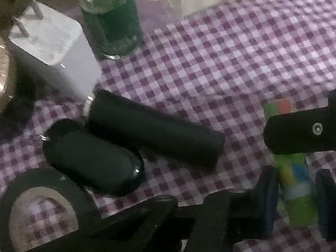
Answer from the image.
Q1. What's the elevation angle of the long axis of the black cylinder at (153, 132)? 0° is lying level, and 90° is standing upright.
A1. 0°.

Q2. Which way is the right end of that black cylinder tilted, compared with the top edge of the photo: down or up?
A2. Down.

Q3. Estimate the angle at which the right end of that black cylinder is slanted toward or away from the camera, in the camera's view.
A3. Toward by 15°.

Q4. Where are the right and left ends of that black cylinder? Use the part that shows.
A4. (221, 154) and (86, 108)

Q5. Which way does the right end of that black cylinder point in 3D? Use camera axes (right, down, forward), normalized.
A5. (0.93, 0.30, -0.22)

